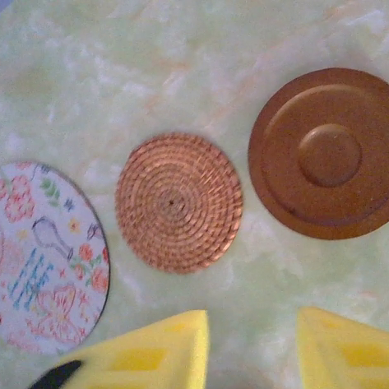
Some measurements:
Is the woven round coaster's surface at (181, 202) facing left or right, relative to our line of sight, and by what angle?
29° left
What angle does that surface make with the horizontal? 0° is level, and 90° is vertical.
1°
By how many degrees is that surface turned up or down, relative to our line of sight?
3° down
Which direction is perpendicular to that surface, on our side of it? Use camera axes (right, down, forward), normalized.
x=-0.44, y=0.03, z=-0.90
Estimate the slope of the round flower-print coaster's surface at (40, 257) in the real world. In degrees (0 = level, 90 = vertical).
0°
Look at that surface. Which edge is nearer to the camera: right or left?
The right edge
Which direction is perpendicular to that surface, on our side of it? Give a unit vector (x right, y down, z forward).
x=-0.44, y=0.02, z=-0.90
